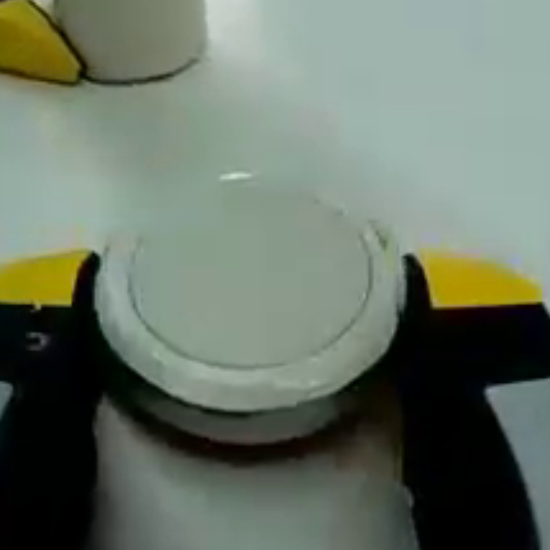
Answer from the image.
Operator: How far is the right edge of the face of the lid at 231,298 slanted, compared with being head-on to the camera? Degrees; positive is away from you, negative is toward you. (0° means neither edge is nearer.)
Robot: 0
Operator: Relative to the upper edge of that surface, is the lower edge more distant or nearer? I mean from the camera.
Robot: nearer
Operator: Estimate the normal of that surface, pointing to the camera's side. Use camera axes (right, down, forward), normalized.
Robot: x=0.05, y=-0.48, z=-0.88
